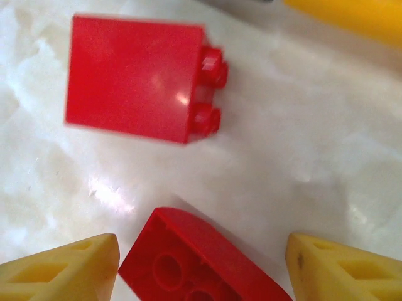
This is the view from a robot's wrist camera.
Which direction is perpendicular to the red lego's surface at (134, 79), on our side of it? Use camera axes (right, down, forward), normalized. [-0.21, 0.11, -0.97]
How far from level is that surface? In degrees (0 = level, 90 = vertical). 1 degree
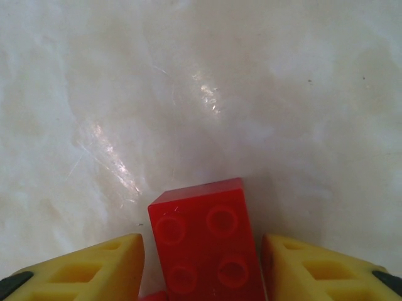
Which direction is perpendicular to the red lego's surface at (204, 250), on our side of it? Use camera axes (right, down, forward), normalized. [-0.11, 0.05, -0.99]
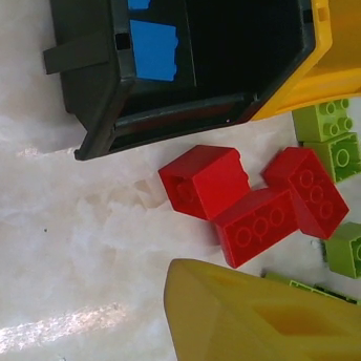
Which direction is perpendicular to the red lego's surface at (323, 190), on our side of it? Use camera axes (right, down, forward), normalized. [0.60, 0.12, -0.79]
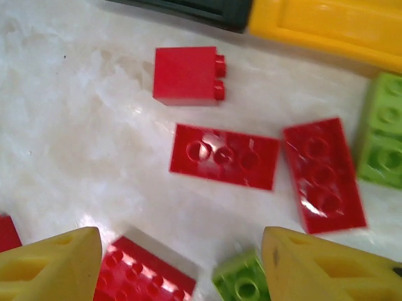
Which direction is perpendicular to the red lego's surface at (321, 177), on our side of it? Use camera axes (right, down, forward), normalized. [-0.18, -0.03, -0.98]
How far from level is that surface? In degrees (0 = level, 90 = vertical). 3 degrees
